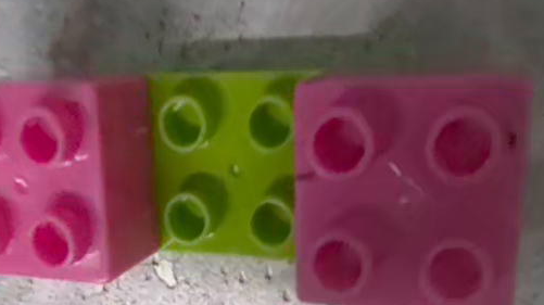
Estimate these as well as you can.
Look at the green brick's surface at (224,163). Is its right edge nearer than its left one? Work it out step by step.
Normal (right, down, forward): x=-0.24, y=0.14, z=-0.96
Result: yep
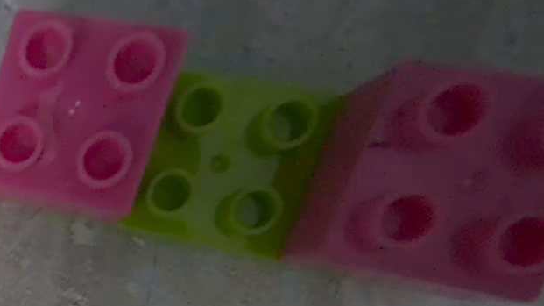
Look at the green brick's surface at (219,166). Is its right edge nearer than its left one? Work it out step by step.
Normal (right, down, forward): x=0.41, y=-0.09, z=-0.91
Result: nope
